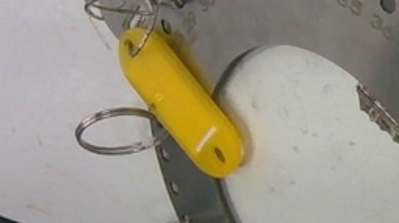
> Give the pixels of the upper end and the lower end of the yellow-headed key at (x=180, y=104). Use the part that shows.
(x=125, y=31) and (x=231, y=172)
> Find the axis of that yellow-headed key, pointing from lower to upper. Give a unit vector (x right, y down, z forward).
[-0.53, -0.81, 0.24]
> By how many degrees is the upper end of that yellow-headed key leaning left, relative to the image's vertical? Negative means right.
37
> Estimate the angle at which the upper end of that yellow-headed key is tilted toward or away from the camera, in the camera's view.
Away from the camera by 15 degrees
